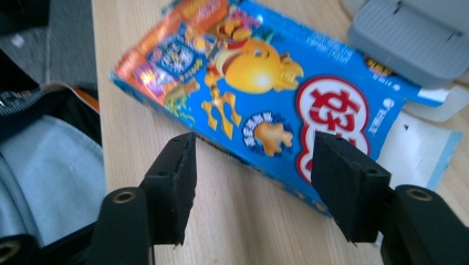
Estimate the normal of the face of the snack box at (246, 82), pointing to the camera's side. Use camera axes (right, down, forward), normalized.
[0.08, -0.35, -0.93]

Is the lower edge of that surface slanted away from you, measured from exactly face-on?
No

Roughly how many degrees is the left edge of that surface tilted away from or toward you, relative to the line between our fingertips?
4 deg toward

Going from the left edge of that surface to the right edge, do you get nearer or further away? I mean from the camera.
Further away

